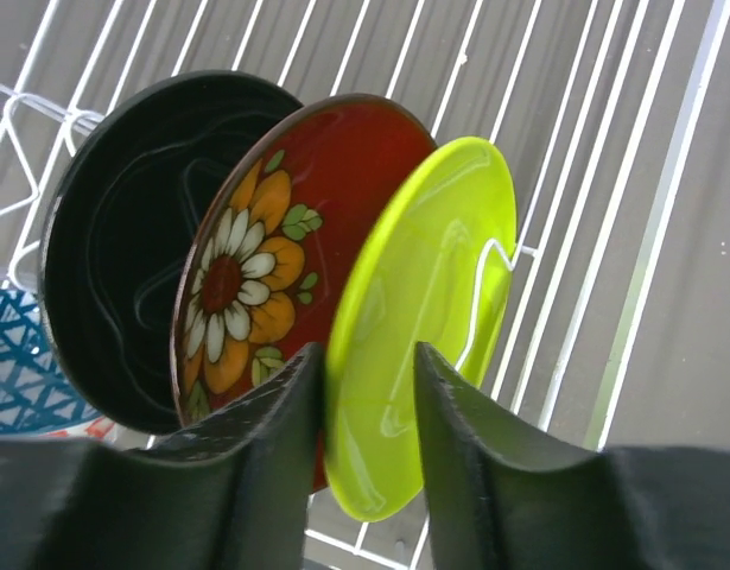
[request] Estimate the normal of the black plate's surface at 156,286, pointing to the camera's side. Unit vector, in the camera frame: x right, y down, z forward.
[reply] (0.76, 0.21, -0.62)
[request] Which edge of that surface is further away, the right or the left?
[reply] Right
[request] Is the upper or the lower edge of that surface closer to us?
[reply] Upper
